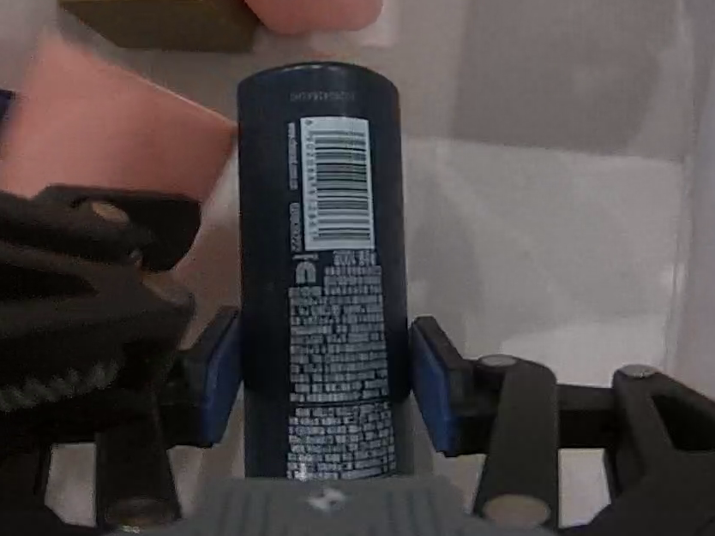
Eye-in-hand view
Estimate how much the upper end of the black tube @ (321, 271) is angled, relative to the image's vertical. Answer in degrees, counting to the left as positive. 0
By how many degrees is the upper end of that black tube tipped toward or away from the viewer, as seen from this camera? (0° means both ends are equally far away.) Away by 3°
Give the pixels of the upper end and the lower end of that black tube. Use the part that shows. (323, 63) and (319, 478)
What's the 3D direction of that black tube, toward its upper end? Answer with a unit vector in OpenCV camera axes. [0.00, -1.00, 0.06]
